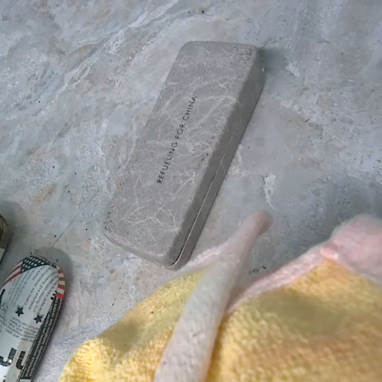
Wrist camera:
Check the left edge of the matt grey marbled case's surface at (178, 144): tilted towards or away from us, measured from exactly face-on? Away
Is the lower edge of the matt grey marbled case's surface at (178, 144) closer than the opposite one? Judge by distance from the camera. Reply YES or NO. YES
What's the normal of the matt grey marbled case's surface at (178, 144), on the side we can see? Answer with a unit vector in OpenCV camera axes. x=-0.27, y=-0.46, z=-0.85
